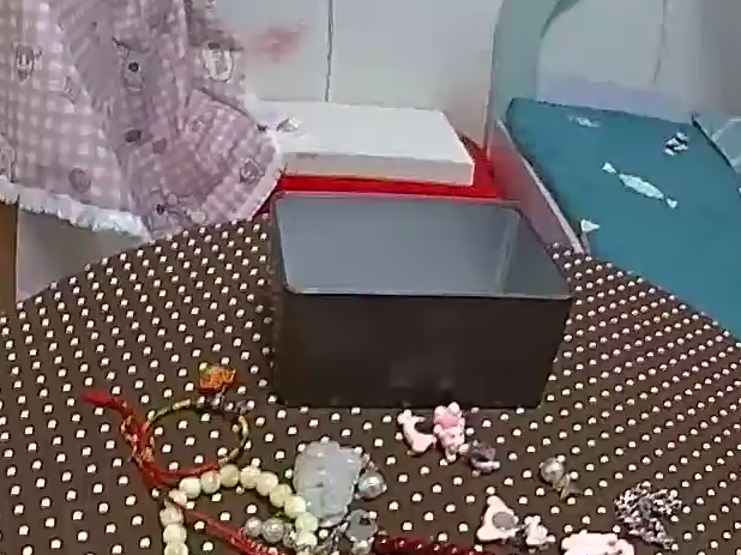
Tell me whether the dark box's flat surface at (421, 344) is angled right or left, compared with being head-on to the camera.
right
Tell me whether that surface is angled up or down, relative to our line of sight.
down
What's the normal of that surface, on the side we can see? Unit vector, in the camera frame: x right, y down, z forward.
(0.17, 0.56, -0.81)
